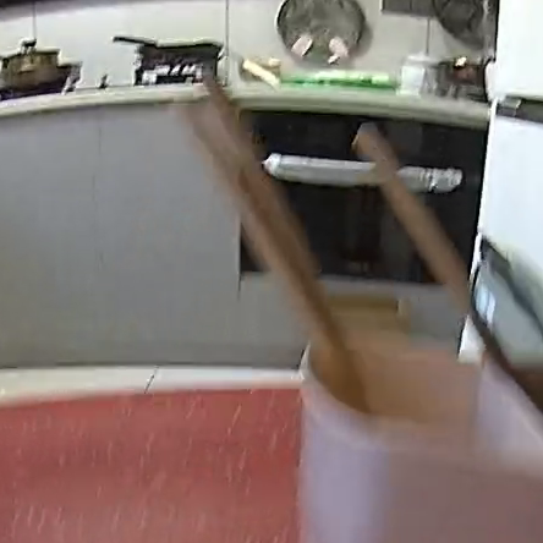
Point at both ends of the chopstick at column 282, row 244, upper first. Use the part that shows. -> column 193, row 84 and column 362, row 411
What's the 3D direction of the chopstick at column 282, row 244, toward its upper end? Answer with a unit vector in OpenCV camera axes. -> x=-0.42, y=-0.89, z=0.16
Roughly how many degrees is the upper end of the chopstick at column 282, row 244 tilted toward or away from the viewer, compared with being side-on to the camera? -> Away from the viewer by 12 deg.
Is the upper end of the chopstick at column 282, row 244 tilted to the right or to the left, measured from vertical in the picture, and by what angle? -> To the left by 27 deg.
